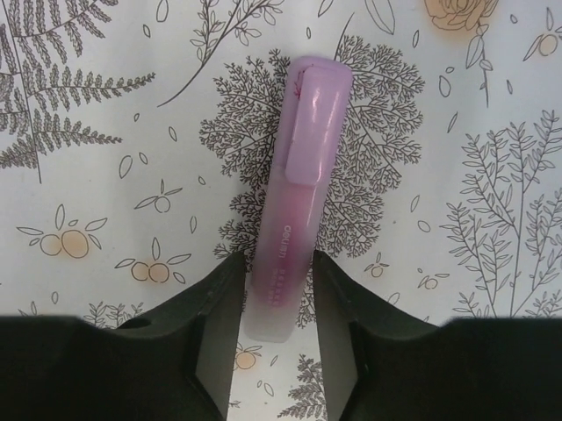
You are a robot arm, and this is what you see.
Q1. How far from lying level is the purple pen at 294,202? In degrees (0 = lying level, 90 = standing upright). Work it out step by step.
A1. Ends: lower 266,342; upper 323,58
Axis, upper to lower (right, down, forward): [-0.17, 0.93, 0.33]
Up: [0.08, 0.28, -0.96]
Result: 4 deg

